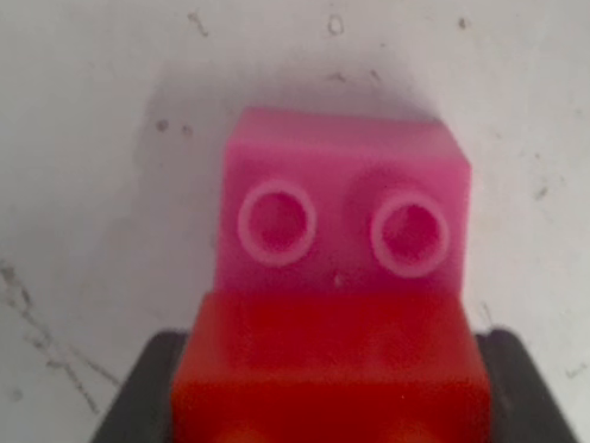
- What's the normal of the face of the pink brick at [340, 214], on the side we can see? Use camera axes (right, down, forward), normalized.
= (-0.08, 0.24, -0.97)
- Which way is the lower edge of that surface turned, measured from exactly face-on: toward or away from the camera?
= Away.
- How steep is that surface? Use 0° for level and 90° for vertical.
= 5 degrees.
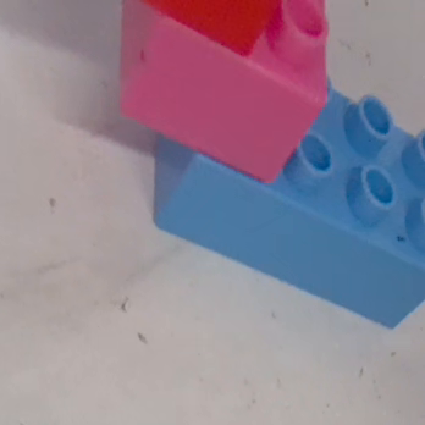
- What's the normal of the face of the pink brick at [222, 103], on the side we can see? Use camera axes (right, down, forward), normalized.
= (-0.01, 0.74, -0.68)
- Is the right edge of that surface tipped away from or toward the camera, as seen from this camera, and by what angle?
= 0 degrees.
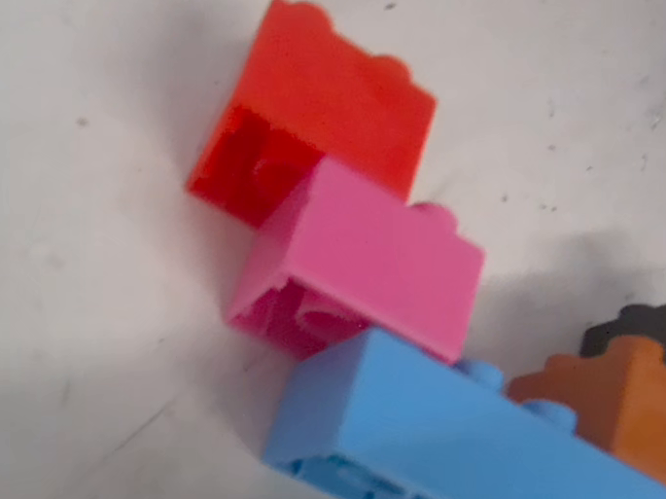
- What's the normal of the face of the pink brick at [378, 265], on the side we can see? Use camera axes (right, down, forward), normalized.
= (0.42, -0.30, -0.86)
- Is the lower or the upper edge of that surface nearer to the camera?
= Lower.
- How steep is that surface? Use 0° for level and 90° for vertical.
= 2 degrees.
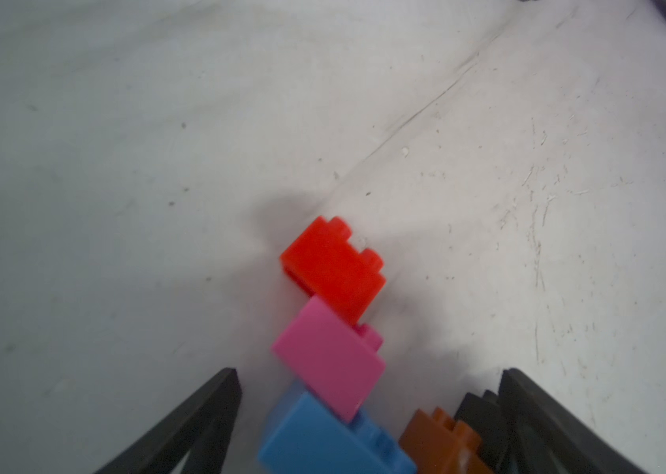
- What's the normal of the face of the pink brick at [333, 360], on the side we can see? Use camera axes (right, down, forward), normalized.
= (0.10, -0.21, -0.97)
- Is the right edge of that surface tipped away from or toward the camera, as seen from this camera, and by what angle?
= Away by 6 degrees.
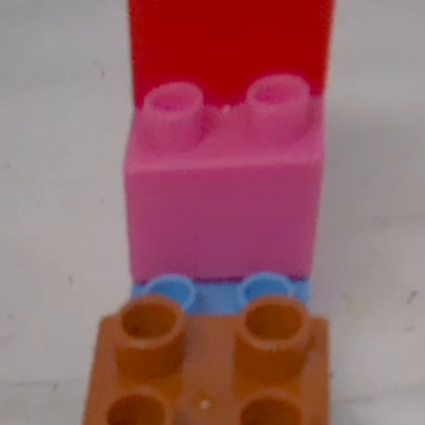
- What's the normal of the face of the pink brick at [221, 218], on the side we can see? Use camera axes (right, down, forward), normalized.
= (-0.06, 0.48, -0.88)
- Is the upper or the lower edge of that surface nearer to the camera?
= Upper.
